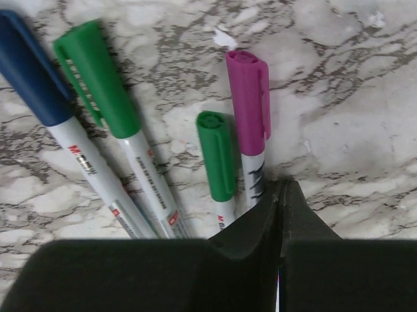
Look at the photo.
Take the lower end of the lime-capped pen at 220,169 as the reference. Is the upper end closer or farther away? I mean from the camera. closer
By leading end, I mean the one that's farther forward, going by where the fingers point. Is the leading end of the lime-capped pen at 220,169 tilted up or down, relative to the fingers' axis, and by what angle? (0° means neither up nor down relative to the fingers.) 75° up
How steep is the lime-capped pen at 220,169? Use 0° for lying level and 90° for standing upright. 1°
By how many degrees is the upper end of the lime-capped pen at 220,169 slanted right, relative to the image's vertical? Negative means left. -9
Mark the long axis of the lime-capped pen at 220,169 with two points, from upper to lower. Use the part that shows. 211,110 and 229,228
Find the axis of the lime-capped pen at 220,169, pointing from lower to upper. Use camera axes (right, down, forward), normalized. x=-0.14, y=-0.81, z=-0.58
